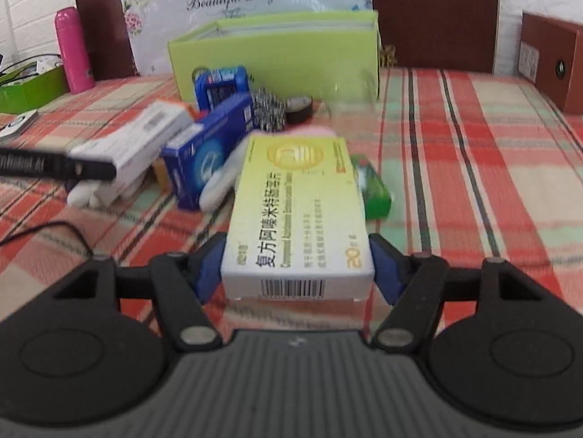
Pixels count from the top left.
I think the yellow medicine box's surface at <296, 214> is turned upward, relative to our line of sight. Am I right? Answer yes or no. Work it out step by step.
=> Normal (right, down, forward): x=-0.01, y=-0.67, z=-0.74
Result: yes
